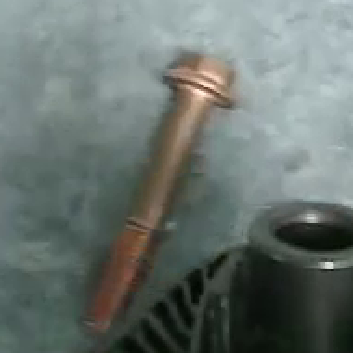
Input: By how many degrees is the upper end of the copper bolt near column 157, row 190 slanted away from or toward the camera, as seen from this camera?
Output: away from the camera by 7°
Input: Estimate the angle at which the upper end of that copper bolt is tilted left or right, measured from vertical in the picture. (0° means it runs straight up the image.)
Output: right by 21°
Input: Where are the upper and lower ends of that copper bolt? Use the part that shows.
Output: column 209, row 56 and column 101, row 332
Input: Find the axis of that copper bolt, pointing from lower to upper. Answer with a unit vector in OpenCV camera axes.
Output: x=0.34, y=-0.93, z=0.13
